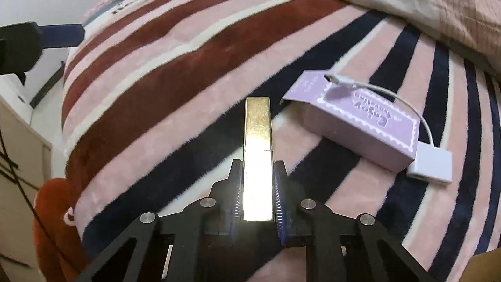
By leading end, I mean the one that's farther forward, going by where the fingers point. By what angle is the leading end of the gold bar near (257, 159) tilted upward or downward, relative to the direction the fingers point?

upward by 39°

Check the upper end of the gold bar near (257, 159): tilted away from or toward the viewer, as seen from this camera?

away from the viewer

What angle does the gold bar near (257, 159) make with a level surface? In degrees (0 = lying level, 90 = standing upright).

2°

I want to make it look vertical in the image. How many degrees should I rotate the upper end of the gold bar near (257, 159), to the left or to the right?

turn it to the right by 1°

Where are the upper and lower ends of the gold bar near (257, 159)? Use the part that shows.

(256, 97) and (258, 220)

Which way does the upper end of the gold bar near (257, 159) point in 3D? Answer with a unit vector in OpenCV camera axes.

x=0.00, y=-0.87, z=0.49

